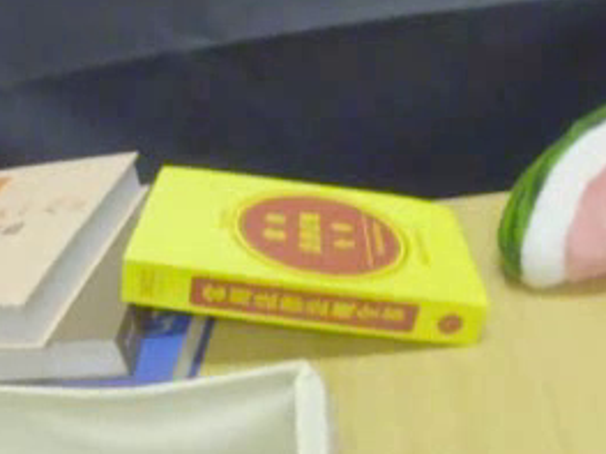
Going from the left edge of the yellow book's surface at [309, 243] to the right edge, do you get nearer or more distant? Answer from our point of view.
More distant
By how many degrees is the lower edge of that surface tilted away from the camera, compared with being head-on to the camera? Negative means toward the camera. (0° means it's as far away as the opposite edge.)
-58
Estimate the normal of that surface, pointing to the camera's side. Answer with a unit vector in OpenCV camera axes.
[0.16, -0.85, -0.51]
